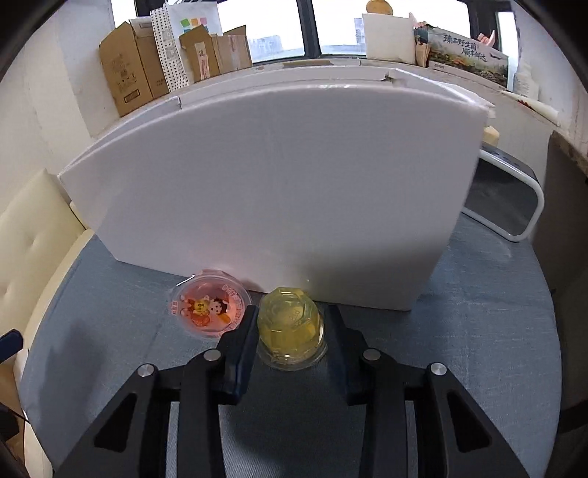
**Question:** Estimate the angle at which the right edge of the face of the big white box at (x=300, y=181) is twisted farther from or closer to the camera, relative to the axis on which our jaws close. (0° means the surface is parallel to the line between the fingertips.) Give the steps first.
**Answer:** Normal (right, down, forward): [-0.23, 0.72, -0.66]
Line between the fingertips: [1.00, 0.00, 0.02]
Result: Closer by 14 degrees

